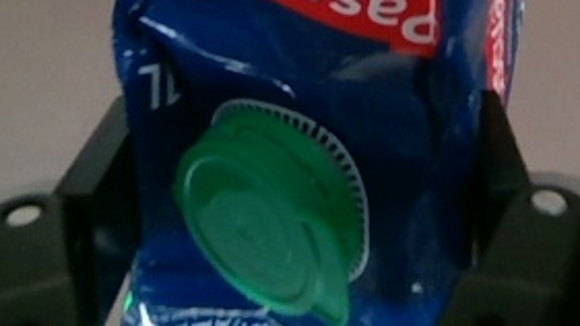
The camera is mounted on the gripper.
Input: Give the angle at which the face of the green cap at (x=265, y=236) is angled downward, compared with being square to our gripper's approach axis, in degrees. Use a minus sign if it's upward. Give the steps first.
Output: Normal (right, down, forward): (-0.35, 0.61, -0.71)
Fingers: (0.07, -0.49, 0.87)
Result: 11
